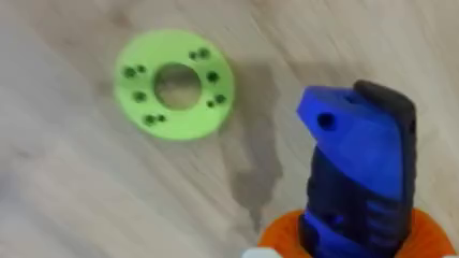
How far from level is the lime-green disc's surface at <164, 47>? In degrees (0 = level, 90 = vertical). 1°.
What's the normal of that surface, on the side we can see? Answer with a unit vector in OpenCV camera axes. (0.05, 0.13, -0.99)
